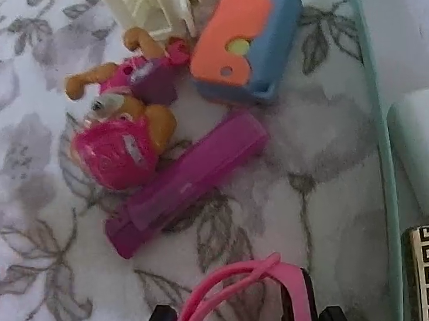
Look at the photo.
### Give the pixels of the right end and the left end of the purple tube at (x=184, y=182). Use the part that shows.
(x=258, y=121) and (x=112, y=245)

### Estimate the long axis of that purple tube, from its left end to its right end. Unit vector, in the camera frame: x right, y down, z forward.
(0.77, -0.64, 0.02)

